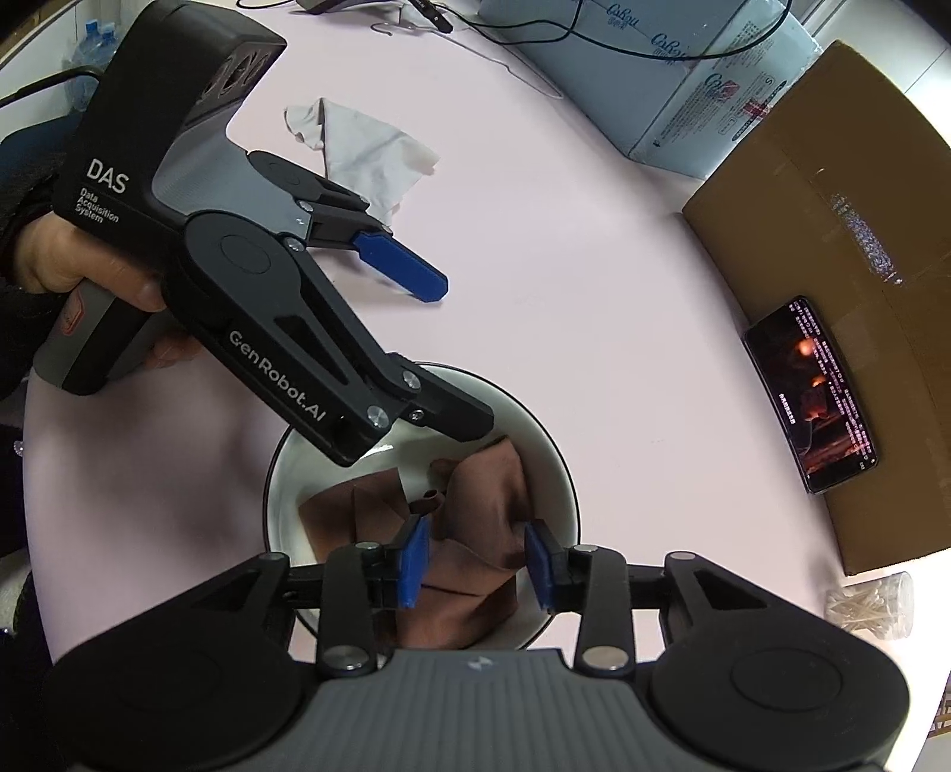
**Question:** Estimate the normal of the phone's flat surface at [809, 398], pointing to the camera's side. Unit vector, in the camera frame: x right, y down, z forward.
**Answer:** x=-0.75, y=0.01, z=-0.66

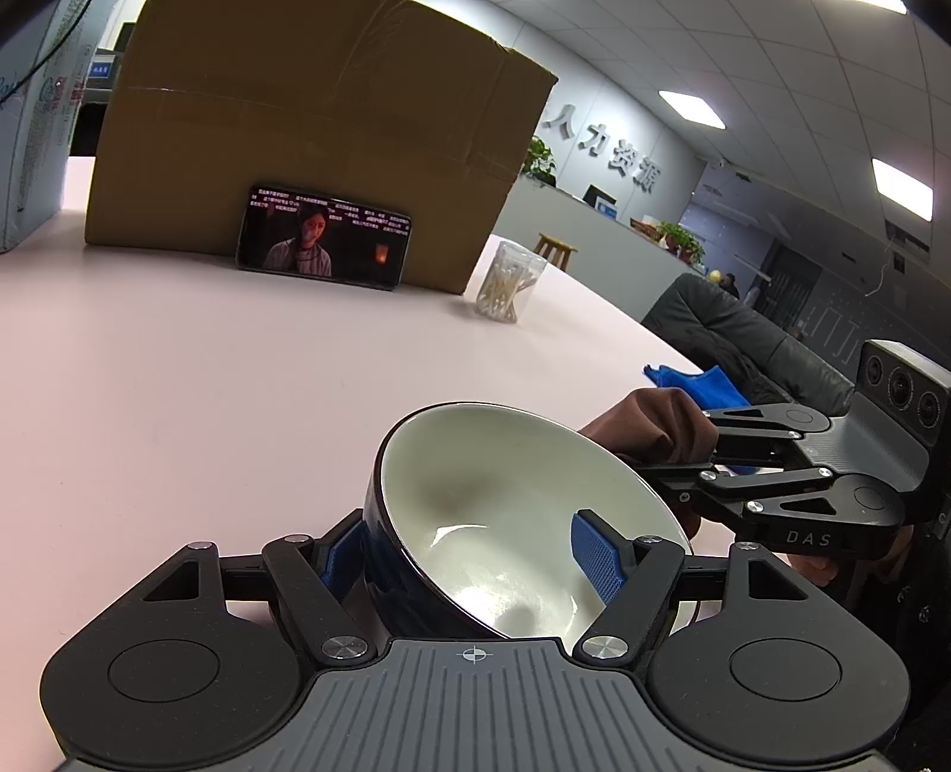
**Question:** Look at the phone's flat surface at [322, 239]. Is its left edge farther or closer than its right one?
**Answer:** closer

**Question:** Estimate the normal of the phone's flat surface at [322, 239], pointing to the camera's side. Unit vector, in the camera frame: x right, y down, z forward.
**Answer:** x=0.54, y=0.28, z=-0.79

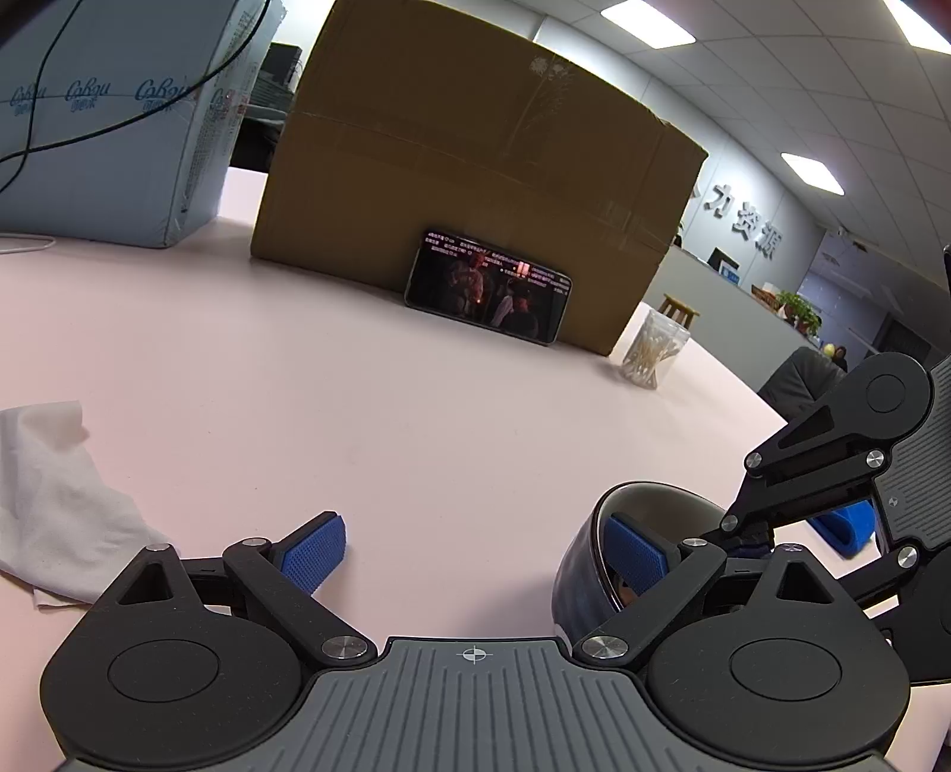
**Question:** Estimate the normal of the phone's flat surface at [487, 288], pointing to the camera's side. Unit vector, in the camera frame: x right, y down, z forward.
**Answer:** x=0.30, y=0.24, z=-0.92

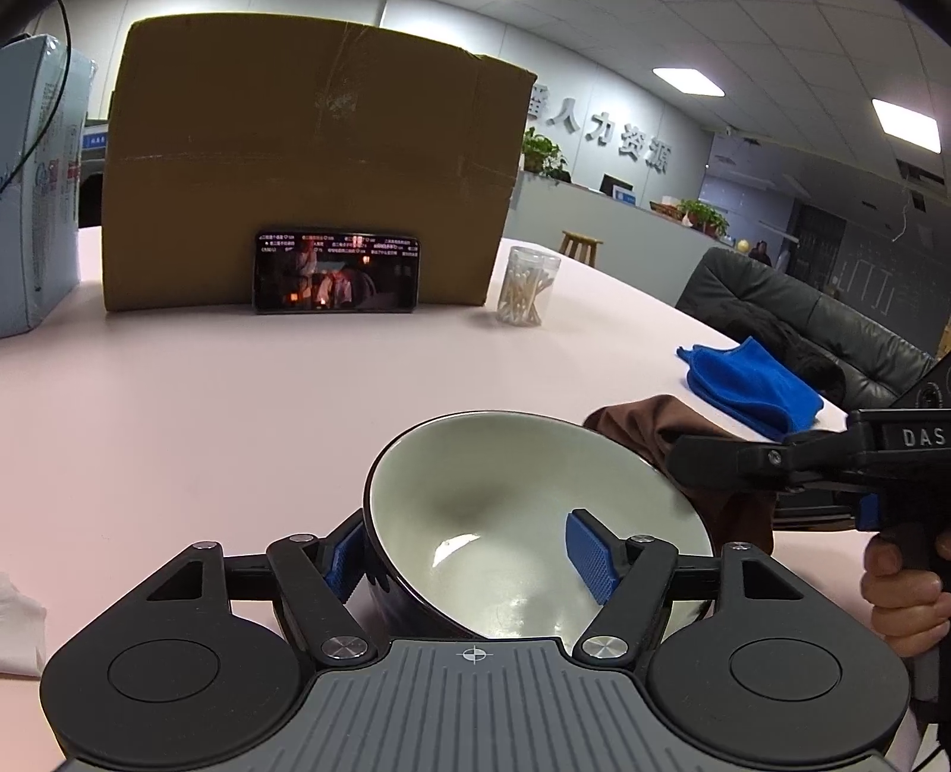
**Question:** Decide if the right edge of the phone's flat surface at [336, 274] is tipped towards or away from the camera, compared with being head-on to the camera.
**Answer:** away

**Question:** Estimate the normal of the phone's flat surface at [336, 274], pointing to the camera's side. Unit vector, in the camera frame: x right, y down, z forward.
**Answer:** x=0.49, y=0.18, z=-0.86

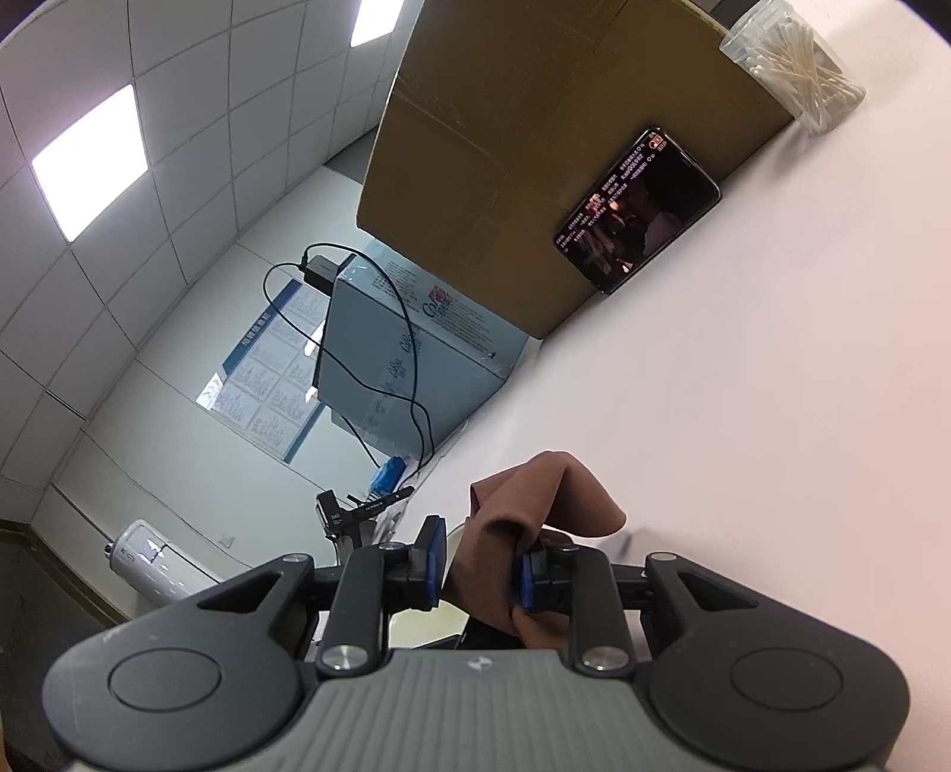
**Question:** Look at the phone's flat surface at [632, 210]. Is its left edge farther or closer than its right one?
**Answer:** farther

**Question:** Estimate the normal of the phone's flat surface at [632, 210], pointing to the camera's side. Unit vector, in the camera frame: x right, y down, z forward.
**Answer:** x=-0.66, y=0.57, z=-0.49

